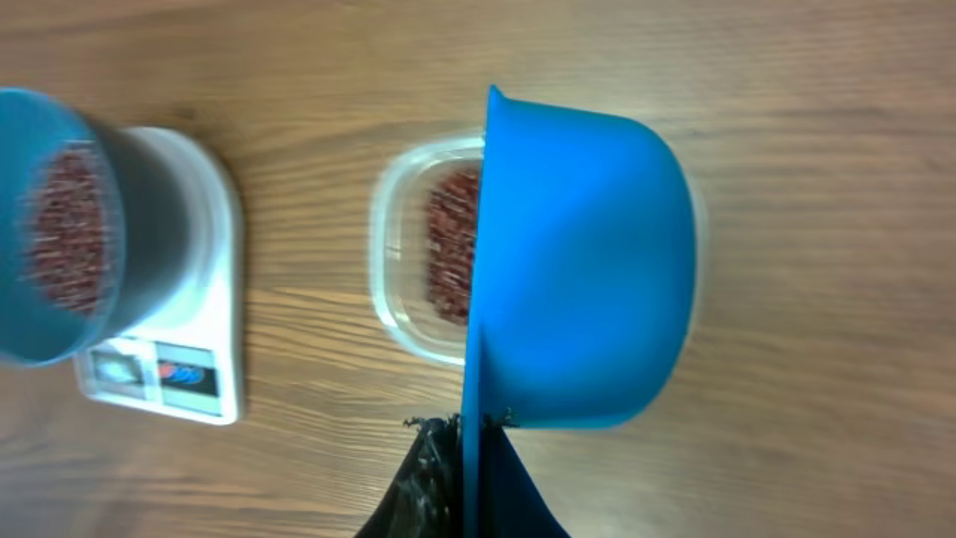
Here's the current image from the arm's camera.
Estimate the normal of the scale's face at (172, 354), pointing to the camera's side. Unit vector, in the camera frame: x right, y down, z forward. (-0.28, 0.18, -0.94)
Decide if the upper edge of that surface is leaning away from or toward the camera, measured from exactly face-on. Toward.
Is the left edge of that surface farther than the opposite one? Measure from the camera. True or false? True.
